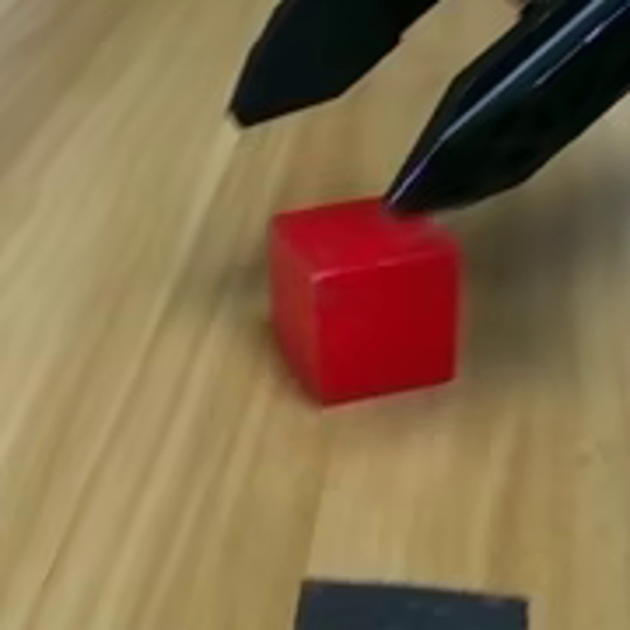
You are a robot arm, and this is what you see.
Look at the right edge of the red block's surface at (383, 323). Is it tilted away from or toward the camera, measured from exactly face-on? away
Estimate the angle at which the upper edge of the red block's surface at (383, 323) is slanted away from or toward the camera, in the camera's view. 27 deg toward
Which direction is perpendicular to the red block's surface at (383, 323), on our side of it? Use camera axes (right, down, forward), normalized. [0.38, 0.40, -0.83]
